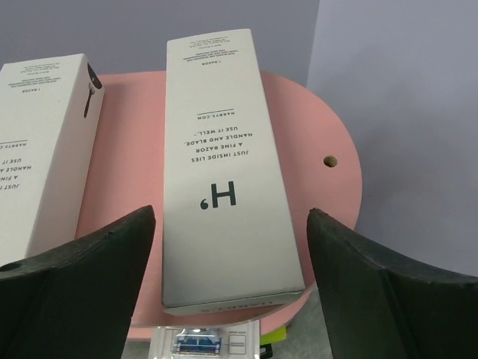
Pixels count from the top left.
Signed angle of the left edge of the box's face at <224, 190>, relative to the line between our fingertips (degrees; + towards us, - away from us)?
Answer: -4
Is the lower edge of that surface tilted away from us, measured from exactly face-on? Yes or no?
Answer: no
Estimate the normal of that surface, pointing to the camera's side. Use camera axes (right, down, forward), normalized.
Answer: x=-0.08, y=-0.49, z=-0.87
